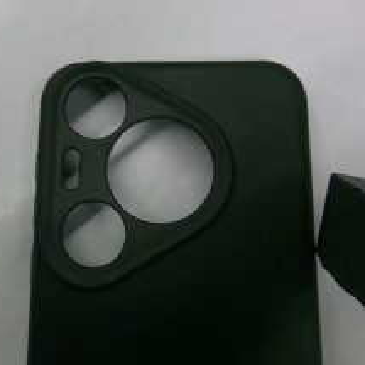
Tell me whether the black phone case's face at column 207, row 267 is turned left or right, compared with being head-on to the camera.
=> Right.
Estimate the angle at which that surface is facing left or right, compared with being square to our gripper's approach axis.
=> 4° left.
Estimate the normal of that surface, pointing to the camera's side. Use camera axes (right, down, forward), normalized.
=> x=0.12, y=-0.10, z=-0.99
